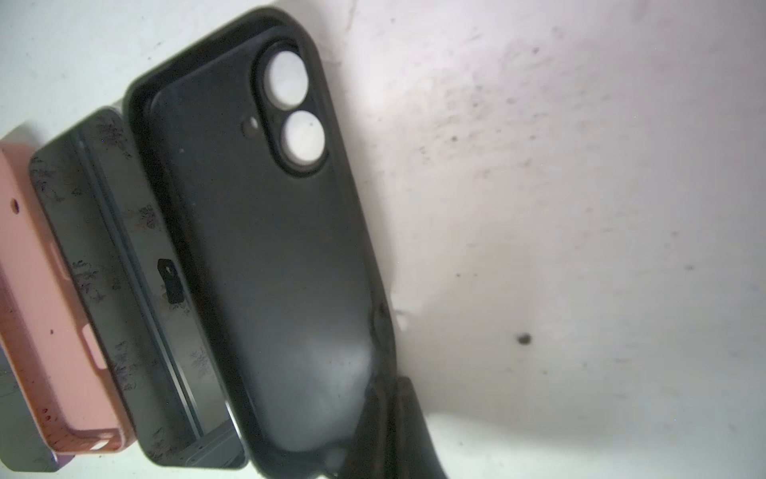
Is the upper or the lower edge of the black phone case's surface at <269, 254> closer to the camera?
The upper edge
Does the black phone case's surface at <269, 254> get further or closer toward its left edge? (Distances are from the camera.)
Further
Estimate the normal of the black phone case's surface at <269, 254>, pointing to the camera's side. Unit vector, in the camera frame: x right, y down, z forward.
(-0.24, 0.19, -0.95)
